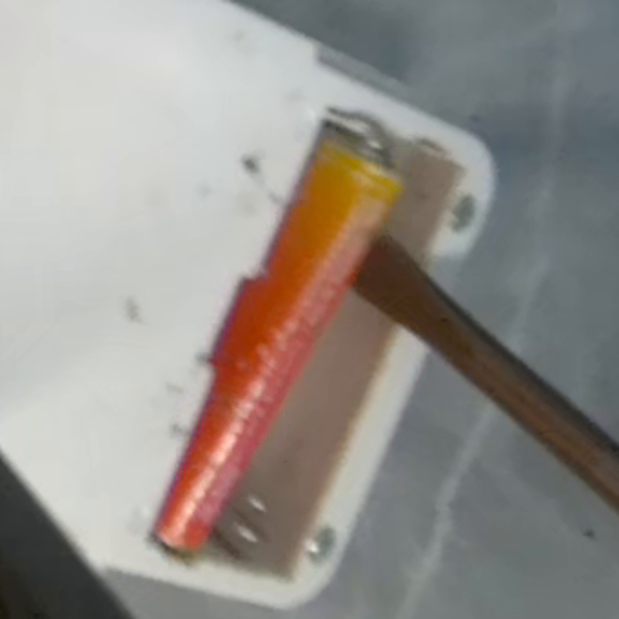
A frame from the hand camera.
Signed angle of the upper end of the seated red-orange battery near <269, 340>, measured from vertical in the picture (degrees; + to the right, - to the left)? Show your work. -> Ends: upper <368, 137>; lower <168, 548>
Result: 26
